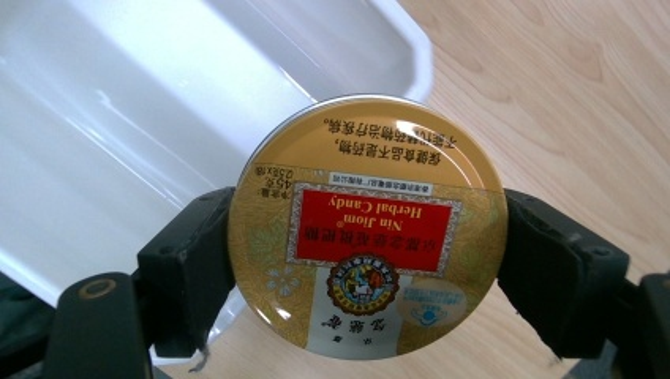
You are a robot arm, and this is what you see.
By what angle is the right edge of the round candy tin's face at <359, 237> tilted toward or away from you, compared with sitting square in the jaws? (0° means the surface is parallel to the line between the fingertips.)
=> Away from me by 1°
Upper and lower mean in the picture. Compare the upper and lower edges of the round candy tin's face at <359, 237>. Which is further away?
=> The lower edge
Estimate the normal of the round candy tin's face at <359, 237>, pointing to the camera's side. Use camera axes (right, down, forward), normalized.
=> (0.02, 0.24, -0.97)
